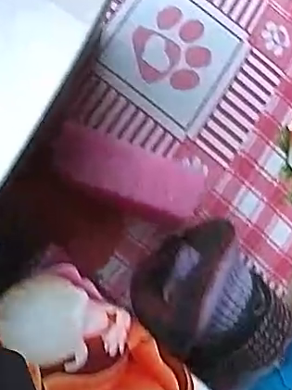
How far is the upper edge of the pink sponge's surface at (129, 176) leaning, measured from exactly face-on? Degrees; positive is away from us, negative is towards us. 7
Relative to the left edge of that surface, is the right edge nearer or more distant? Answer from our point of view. More distant
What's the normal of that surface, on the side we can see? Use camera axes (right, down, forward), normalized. (0.24, -0.09, -0.97)
